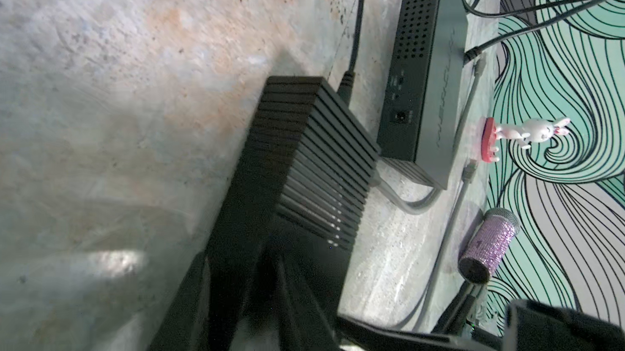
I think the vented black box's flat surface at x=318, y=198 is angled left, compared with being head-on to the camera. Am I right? no
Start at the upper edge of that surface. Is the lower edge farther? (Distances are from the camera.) yes
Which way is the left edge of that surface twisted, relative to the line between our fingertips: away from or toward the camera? toward
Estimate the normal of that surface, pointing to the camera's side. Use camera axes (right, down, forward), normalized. (0.83, 0.17, -0.53)
